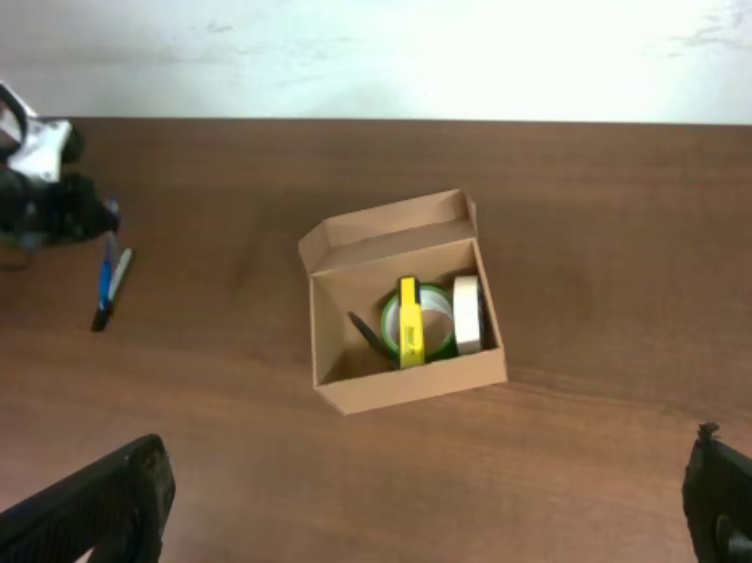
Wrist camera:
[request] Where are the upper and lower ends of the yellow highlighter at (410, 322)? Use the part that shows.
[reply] (408, 278) and (413, 368)
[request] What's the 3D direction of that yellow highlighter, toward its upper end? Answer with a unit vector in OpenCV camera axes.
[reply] (-0.03, -0.93, 0.36)
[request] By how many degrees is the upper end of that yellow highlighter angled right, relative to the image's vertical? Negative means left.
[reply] -3
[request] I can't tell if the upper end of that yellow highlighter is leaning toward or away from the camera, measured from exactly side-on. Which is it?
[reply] away from the camera
